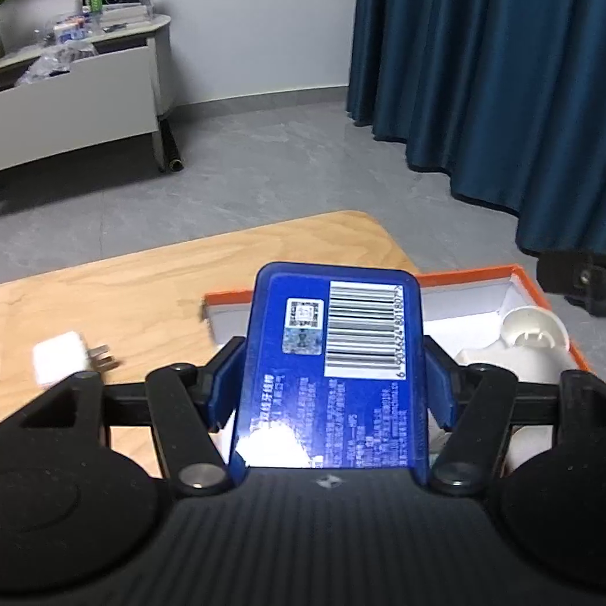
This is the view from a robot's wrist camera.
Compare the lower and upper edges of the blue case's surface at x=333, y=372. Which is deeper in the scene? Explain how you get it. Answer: Normal (right, down, forward): (-0.01, -0.51, -0.86)
Result: Upper
